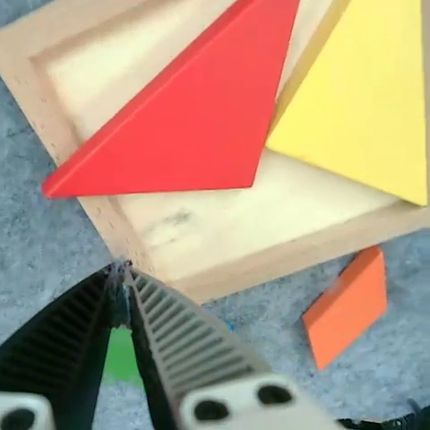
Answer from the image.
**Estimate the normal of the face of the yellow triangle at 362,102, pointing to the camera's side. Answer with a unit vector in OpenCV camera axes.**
[0.21, 0.55, -0.81]

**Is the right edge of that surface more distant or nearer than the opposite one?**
More distant.

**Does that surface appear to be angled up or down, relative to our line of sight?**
Down.

